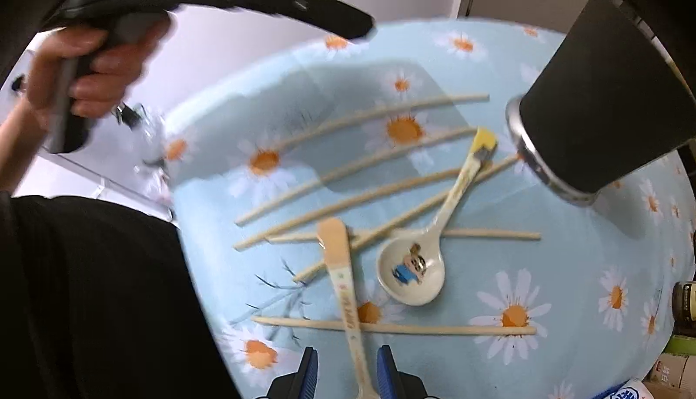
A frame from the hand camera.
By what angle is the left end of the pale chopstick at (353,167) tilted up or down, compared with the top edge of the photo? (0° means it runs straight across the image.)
22° down
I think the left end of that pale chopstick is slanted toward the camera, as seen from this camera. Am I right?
yes
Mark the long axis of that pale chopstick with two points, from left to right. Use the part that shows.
(236,223) and (476,129)
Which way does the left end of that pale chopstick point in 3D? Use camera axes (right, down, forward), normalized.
(-0.91, 0.40, -0.10)
